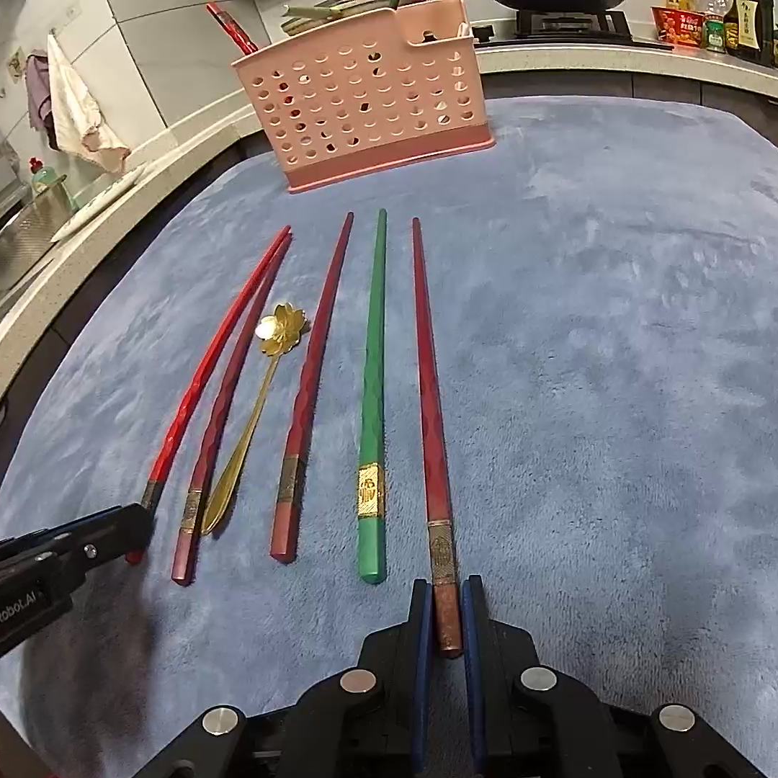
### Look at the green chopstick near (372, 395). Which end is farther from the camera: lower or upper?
The upper end.

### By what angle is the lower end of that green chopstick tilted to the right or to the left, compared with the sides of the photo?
2° to the left.

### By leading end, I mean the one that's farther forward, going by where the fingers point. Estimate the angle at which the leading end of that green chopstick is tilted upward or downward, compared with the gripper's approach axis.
45° upward.

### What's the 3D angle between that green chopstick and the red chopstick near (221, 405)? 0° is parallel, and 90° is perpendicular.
2°.

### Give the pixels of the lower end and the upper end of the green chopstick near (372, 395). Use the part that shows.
(371, 583) and (383, 209)

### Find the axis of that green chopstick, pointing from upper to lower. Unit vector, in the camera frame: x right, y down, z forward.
x=0.00, y=0.73, z=-0.68

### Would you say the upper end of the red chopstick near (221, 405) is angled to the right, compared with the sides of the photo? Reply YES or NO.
YES

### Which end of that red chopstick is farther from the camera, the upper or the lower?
The upper end.

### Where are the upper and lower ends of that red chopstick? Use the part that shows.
(289, 234) and (180, 584)

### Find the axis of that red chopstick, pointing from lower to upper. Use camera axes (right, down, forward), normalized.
x=0.03, y=-0.74, z=0.67

